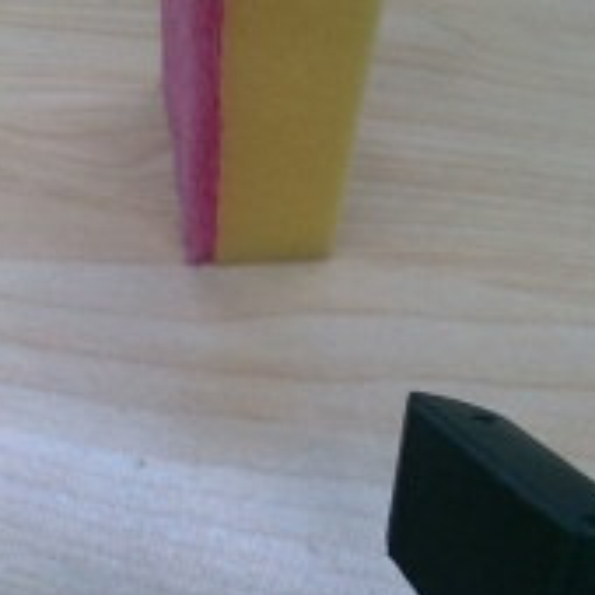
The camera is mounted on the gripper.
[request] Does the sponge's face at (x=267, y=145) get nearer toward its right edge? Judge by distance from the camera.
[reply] no
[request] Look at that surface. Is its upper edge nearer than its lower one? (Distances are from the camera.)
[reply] yes
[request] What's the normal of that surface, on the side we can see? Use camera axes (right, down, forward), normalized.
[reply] (0.15, 0.74, -0.65)
